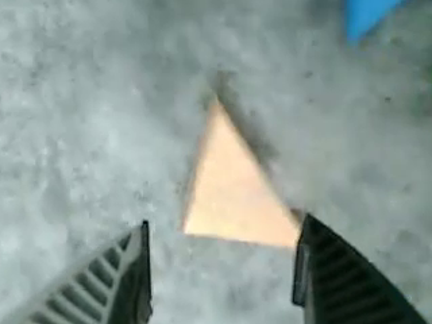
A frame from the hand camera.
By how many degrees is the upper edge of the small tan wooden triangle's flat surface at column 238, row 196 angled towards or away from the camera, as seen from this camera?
towards the camera by 34°
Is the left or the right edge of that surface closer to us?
the left edge
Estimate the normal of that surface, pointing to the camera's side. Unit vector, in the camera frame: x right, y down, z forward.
(0.15, 0.50, -0.85)
